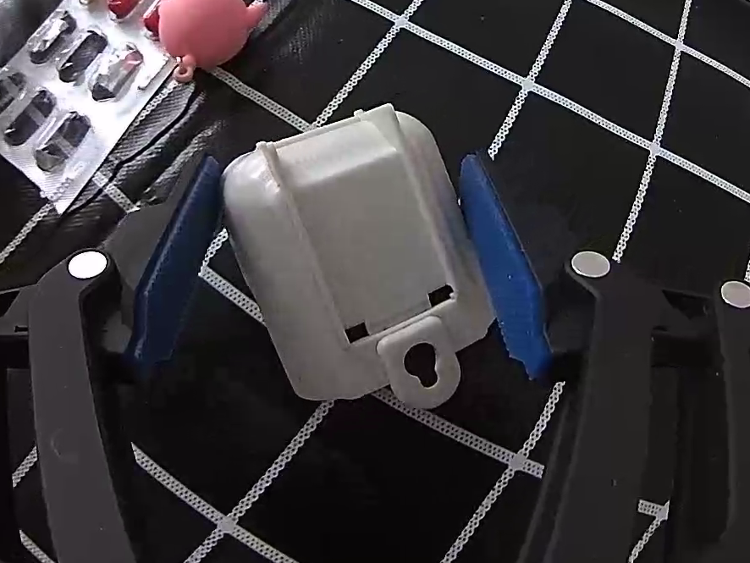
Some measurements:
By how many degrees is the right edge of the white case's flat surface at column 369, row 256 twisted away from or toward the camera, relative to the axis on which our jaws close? Away by 5 degrees.
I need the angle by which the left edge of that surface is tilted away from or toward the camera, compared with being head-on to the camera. Toward by 7 degrees.
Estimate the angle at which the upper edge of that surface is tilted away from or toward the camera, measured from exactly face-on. Toward by 4 degrees.
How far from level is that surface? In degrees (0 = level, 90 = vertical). 19 degrees.
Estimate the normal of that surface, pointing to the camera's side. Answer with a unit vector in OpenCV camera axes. [0.14, 0.11, -0.98]
